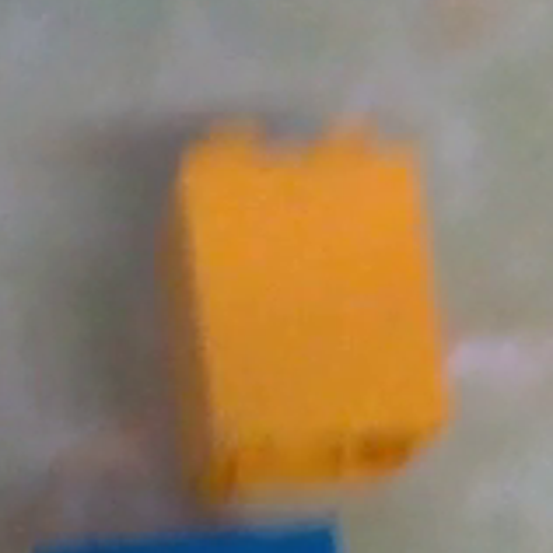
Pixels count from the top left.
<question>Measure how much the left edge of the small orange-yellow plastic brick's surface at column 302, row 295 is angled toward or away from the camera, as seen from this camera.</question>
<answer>12° toward the camera</answer>
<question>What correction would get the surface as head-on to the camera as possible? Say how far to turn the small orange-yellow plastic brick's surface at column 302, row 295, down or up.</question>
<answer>turn it 21° down</answer>
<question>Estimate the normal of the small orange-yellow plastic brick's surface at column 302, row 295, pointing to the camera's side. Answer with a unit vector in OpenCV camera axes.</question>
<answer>(0.18, -0.36, -0.91)</answer>
